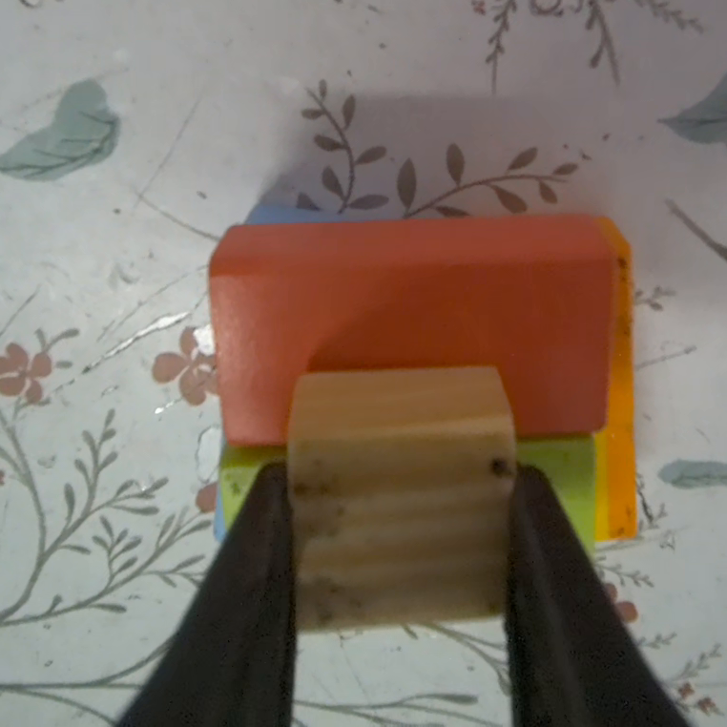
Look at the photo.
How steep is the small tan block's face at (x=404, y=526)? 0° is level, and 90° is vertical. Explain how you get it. Normal (right, down, forward): (0.00, 0.50, -0.86)
Up: (-0.05, 0.54, -0.84)
Result: 4°
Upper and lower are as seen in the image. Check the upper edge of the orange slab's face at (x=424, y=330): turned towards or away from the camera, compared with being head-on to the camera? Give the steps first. Normal (right, down, forward): (-0.04, 0.53, -0.84)
Result: towards
